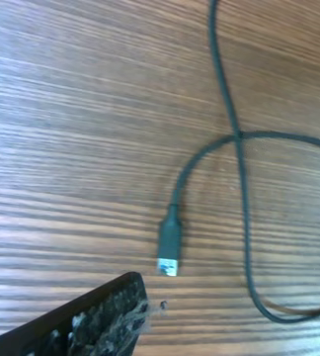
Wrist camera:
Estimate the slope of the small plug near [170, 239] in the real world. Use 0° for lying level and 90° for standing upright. 1°
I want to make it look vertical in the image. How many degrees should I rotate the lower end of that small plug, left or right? Turn it right by 4°
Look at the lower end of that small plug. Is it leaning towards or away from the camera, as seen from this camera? Away from the camera
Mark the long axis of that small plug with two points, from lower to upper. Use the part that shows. [167, 275] and [172, 204]
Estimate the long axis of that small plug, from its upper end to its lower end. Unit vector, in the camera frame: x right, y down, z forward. [-0.07, 0.99, 0.12]
